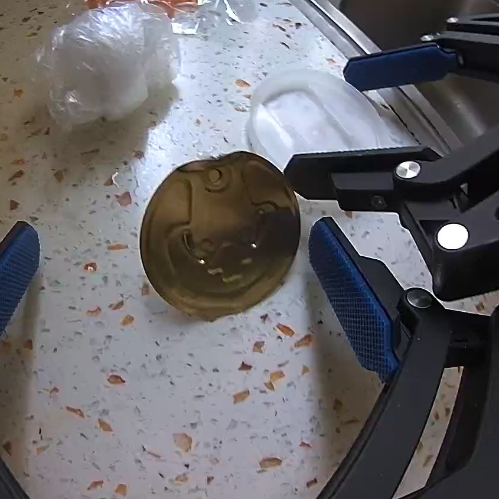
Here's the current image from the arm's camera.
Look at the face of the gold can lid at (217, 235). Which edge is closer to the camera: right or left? left
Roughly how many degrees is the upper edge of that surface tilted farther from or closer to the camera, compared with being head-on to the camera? closer by 11°
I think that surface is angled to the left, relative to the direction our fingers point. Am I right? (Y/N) N
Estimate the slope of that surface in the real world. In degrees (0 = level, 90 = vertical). 32°
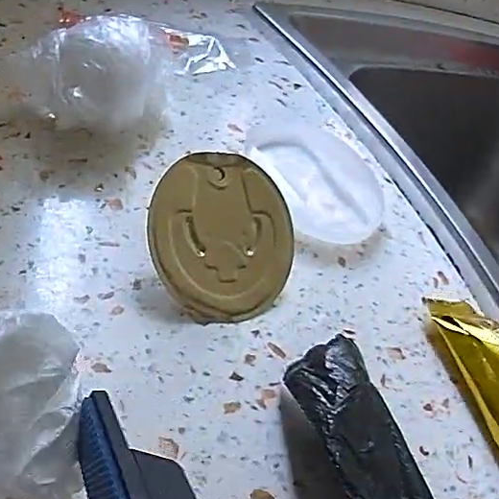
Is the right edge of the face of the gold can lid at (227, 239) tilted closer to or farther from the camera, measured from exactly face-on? farther
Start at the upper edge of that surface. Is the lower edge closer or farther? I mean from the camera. closer
